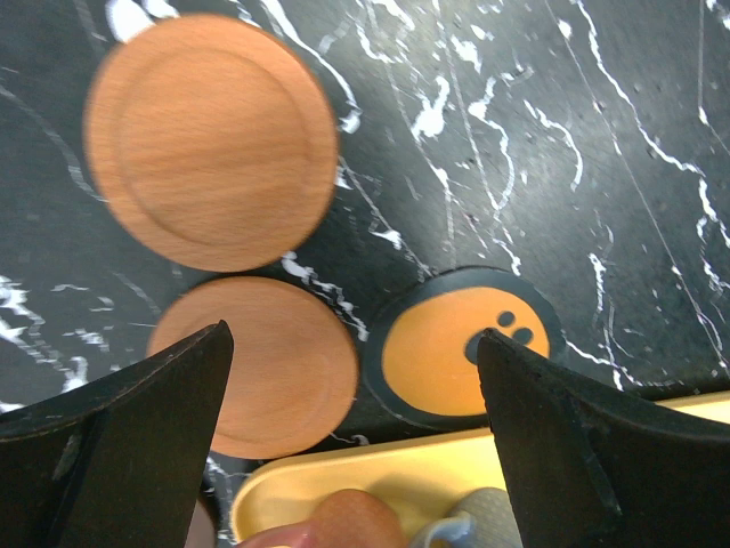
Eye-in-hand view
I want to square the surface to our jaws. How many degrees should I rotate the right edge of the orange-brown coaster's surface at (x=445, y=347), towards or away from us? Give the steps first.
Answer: Normal (right, down, forward): (0.05, 0.34, -0.94)
Line between the fingertips: (1.00, 0.00, 0.01)
Result: Turn it 3° towards us
